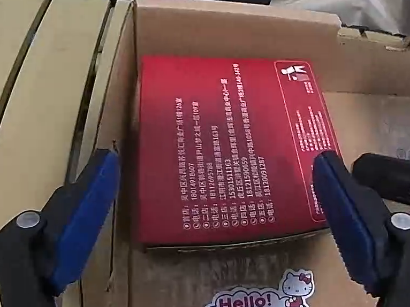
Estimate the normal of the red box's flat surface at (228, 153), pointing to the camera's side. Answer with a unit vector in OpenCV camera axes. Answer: (0.14, -0.41, -0.90)
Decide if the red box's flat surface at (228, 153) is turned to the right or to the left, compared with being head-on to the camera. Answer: right
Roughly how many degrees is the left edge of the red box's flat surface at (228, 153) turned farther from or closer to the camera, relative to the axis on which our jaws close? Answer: closer by 8°
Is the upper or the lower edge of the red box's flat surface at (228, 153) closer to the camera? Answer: lower
